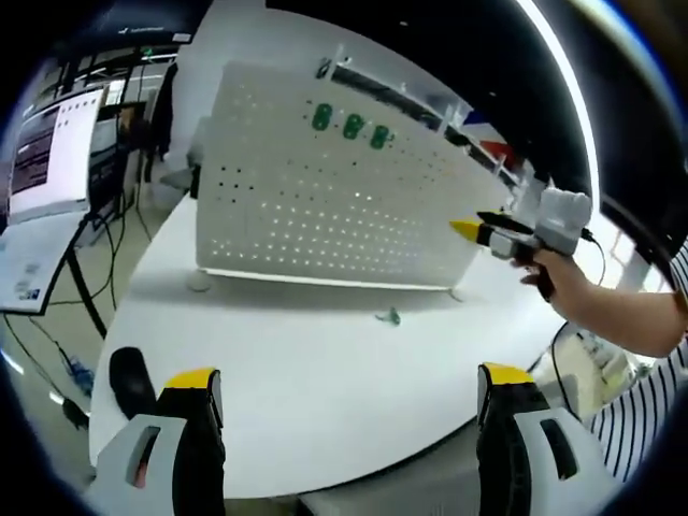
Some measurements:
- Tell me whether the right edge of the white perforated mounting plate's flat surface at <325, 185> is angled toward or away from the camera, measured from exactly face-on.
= away
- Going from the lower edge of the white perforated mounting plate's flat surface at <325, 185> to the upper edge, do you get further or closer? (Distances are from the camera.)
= closer
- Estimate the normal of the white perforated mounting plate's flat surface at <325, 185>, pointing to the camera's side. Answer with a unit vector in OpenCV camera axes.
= [0.30, 0.56, -0.77]
